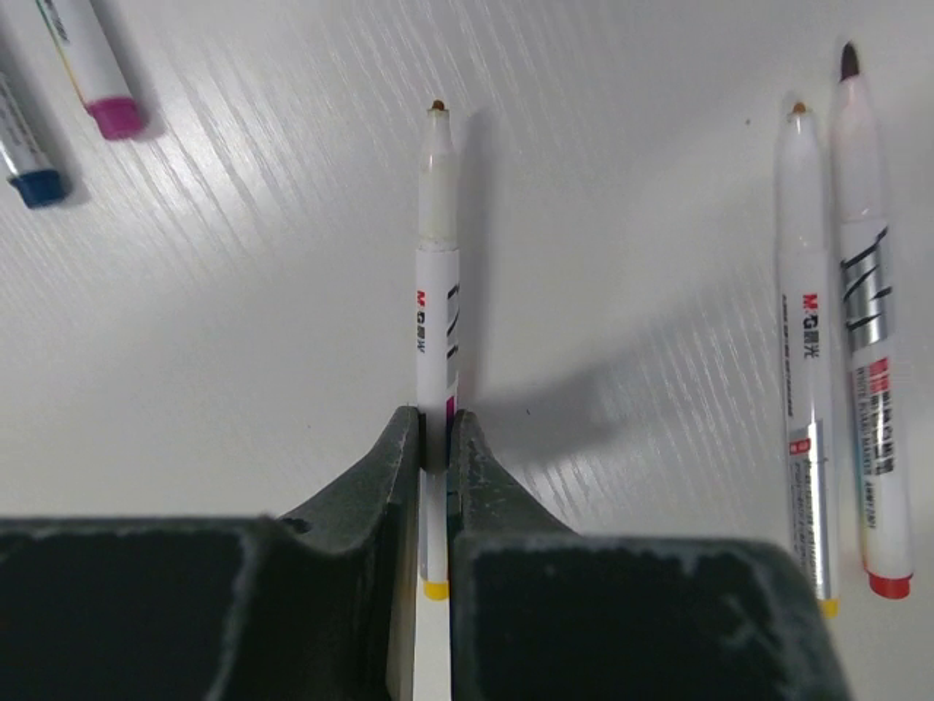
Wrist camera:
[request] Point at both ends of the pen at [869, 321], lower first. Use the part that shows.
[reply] [890, 598] and [848, 44]
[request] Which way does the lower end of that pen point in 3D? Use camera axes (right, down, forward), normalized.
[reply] [0.25, 0.93, 0.25]
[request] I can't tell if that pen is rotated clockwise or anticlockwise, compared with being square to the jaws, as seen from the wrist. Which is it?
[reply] anticlockwise
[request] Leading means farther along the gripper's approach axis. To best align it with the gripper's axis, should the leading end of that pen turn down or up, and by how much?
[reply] turn it 56 degrees down
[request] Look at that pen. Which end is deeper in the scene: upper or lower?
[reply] the lower end
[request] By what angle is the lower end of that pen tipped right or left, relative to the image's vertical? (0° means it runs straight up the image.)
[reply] 4 degrees right
